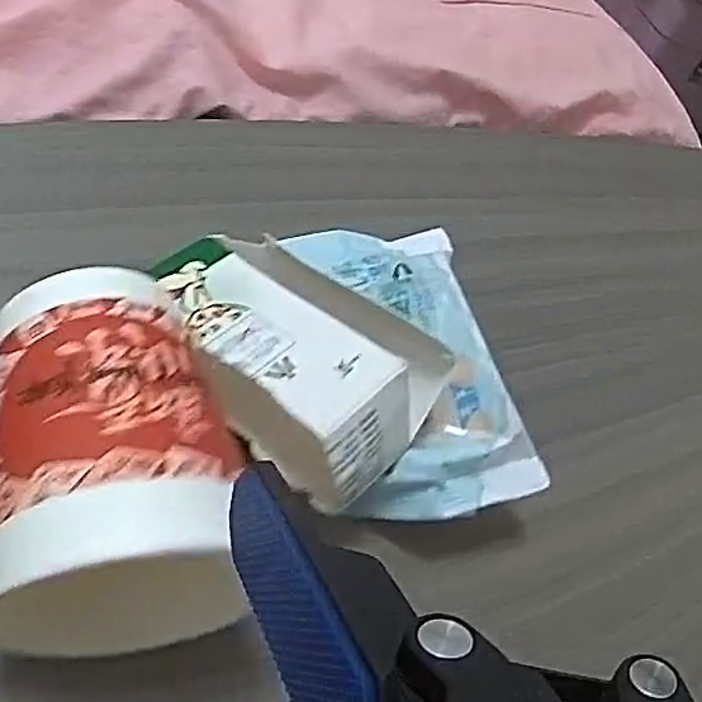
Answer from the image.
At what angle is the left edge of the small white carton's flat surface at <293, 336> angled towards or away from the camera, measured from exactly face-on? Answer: 4° towards
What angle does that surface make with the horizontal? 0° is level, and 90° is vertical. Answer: 21°
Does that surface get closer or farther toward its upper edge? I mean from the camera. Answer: Farther
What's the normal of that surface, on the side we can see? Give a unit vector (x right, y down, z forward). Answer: x=0.11, y=-0.69, z=-0.72
